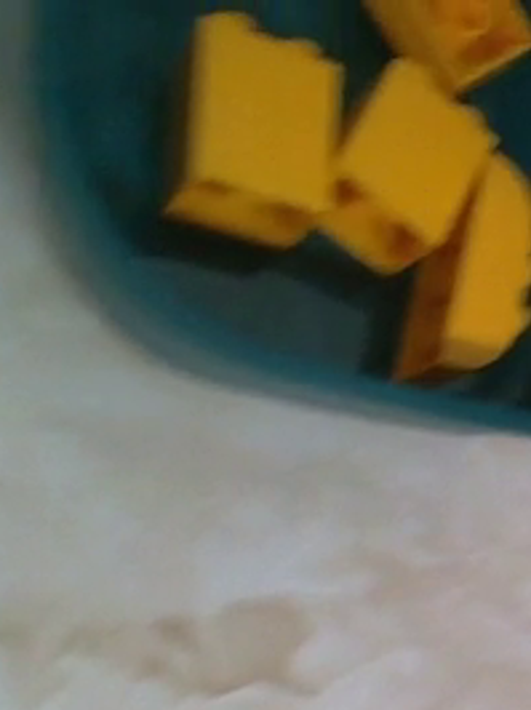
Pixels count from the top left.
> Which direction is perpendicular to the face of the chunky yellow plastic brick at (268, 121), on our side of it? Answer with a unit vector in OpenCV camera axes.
[0.29, -0.22, -0.93]
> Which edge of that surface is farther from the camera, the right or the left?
right
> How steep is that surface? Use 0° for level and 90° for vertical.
1°
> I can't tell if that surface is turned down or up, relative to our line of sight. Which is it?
up
